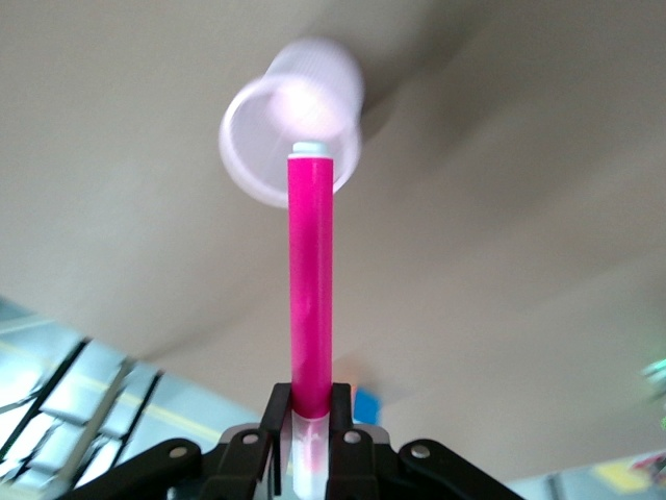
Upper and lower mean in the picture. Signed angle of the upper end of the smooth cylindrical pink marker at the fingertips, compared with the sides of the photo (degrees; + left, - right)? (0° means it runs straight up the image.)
1

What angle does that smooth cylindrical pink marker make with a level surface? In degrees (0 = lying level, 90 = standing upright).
25 deg

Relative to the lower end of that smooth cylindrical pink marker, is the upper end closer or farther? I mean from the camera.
closer

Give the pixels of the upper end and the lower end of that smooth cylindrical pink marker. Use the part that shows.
[309, 142] and [313, 418]

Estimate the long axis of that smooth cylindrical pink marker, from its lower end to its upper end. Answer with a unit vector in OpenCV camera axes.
x=0.00, y=-0.96, z=-0.28

